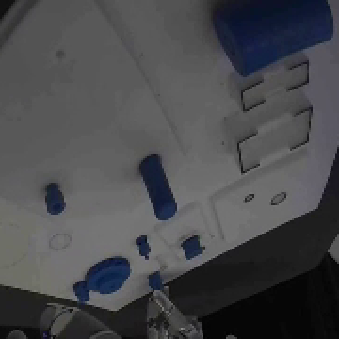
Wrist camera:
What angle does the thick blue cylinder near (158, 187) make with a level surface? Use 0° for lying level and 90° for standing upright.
89 degrees
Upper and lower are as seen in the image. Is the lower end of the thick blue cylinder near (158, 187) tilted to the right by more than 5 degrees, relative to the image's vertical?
yes
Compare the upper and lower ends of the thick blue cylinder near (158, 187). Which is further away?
the upper end
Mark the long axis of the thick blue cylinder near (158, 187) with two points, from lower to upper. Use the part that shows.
(169, 219) and (147, 156)
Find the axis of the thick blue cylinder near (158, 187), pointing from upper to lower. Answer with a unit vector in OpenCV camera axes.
(0.35, 0.77, -0.53)
